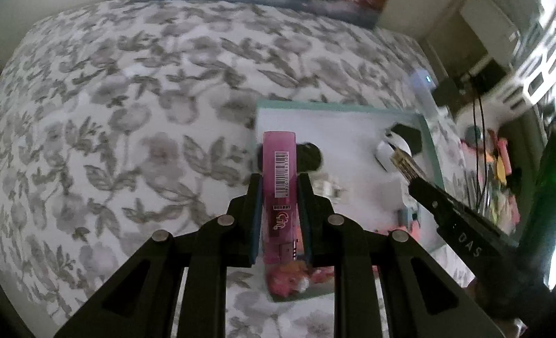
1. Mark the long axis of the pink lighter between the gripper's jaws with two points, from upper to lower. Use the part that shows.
x=281, y=131 and x=277, y=264
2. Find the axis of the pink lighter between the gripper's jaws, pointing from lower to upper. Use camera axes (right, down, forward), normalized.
(0.03, -1.00, 0.09)
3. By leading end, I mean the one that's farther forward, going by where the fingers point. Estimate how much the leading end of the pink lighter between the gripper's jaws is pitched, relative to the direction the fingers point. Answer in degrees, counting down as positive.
-58
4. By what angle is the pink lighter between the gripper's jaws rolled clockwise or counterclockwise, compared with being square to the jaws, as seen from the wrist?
clockwise by 2 degrees
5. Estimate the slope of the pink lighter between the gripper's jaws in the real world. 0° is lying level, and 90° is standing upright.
10 degrees
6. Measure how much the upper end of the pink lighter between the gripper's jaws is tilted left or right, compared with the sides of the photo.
right by 2 degrees
